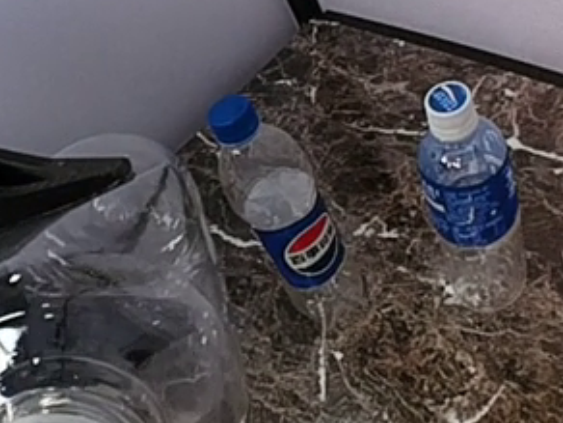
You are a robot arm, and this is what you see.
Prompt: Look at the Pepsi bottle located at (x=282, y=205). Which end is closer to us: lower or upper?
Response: Upper

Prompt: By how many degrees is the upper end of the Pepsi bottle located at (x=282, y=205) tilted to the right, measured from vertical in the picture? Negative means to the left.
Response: -28

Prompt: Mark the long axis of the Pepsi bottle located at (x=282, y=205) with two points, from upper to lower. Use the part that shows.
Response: (x=223, y=99) and (x=338, y=314)

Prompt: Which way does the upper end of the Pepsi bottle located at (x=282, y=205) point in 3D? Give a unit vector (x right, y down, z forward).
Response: [-0.37, -0.67, -0.64]

